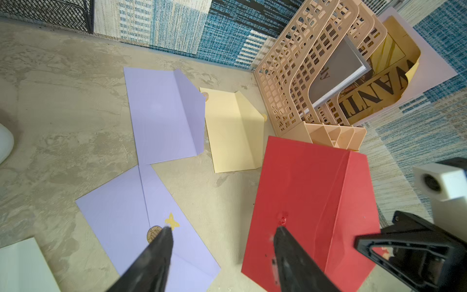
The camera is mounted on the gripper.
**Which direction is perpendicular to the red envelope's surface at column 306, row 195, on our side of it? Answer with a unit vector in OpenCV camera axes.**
(-0.61, -0.12, -0.79)

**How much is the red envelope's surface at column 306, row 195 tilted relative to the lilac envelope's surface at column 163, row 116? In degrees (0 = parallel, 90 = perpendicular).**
68°

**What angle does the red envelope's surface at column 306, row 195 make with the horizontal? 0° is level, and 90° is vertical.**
67°

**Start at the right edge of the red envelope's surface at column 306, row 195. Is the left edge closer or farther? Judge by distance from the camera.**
farther

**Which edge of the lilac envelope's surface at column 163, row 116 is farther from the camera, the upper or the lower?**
the upper edge

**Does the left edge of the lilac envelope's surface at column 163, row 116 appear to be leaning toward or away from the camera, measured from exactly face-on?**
toward the camera

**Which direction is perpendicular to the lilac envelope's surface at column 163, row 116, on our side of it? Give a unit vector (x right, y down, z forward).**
(0.47, -0.44, -0.77)

